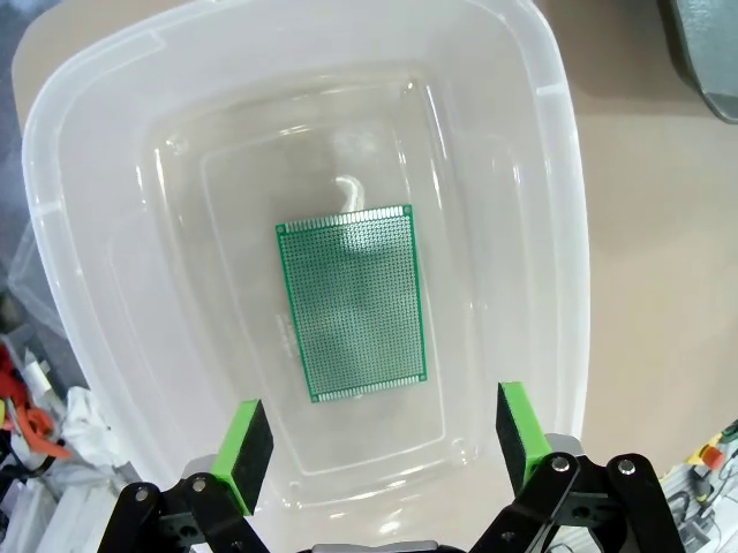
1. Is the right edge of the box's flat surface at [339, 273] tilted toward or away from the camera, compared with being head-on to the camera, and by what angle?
6° away
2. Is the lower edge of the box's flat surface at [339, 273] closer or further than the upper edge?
further
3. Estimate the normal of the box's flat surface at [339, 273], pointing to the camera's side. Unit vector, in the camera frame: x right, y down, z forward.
(0.16, 0.28, -0.95)
